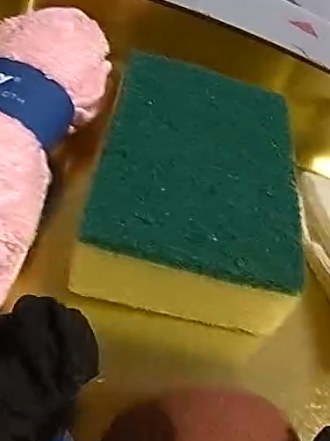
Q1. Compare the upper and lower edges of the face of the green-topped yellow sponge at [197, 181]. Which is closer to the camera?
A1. The lower edge

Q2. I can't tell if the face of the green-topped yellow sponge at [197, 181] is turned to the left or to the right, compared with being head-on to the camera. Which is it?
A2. To the right

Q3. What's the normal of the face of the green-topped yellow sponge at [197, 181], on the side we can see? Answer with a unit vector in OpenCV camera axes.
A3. x=0.28, y=-0.60, z=-0.75

